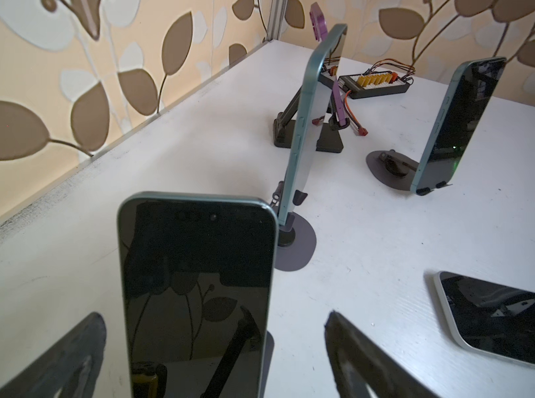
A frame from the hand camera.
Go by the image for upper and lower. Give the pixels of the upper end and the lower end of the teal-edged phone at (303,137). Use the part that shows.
(333,23) and (281,225)
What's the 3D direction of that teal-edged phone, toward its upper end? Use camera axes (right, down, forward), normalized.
(0.14, -0.74, -0.66)
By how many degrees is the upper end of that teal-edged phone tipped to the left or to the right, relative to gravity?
To the left by 5°.
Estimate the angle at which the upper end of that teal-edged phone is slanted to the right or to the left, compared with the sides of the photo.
To the right by 14°.
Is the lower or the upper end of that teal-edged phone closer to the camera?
The upper end.
